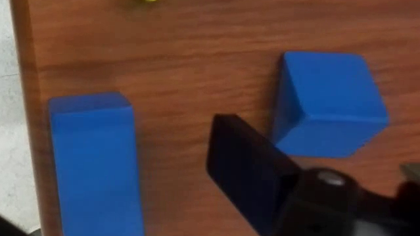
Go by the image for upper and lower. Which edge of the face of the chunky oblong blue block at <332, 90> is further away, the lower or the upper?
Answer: The upper edge
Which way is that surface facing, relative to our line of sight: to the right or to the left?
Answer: To the right
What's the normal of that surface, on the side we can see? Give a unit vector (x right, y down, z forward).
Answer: x=0.26, y=-0.50, z=-0.83
